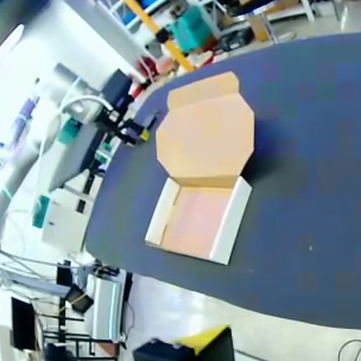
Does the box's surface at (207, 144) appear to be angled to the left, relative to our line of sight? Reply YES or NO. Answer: YES
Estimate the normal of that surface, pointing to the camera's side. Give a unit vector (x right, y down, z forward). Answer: [-0.77, 0.13, -0.63]
